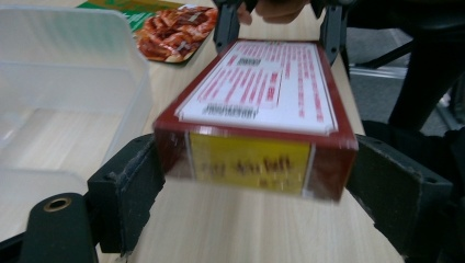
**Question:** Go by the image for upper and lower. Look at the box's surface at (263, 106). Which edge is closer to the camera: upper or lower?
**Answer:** lower

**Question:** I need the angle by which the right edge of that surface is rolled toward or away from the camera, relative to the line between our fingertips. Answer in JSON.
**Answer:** {"direction": "toward", "degrees": 1}

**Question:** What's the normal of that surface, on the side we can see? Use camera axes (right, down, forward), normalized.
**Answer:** [-0.02, -0.80, -0.59]

